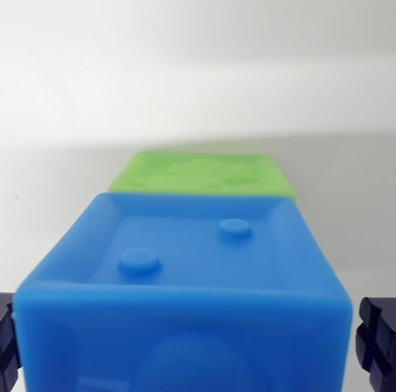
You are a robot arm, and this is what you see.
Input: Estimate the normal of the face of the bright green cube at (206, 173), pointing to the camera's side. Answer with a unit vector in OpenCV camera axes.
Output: x=0.02, y=-0.95, z=-0.31
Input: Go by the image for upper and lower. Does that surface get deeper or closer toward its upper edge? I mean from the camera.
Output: deeper
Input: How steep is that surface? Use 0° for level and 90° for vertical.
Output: 89°
